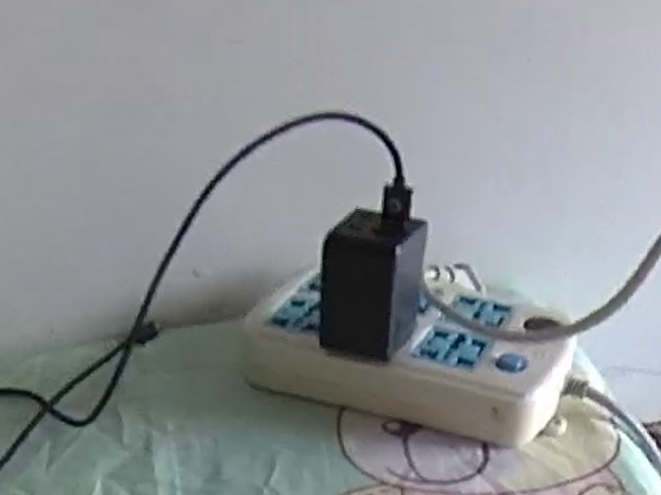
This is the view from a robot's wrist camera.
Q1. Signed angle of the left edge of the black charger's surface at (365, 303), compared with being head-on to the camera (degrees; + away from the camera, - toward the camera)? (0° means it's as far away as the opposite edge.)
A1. 23

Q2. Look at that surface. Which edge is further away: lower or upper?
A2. The lower edge

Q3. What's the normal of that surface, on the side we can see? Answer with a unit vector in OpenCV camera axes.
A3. [-0.38, 0.42, -0.83]

